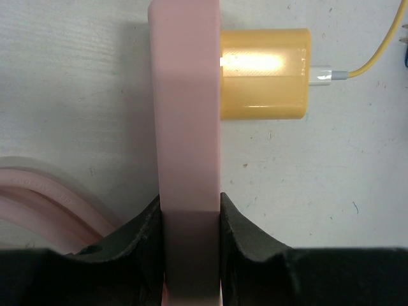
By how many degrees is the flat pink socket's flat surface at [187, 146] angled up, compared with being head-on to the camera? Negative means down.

-11

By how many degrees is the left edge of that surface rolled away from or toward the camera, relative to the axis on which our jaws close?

toward the camera by 2 degrees

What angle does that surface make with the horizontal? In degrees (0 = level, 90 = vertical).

28 degrees

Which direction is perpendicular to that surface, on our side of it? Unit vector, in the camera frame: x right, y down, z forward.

x=0.03, y=0.22, z=-0.98

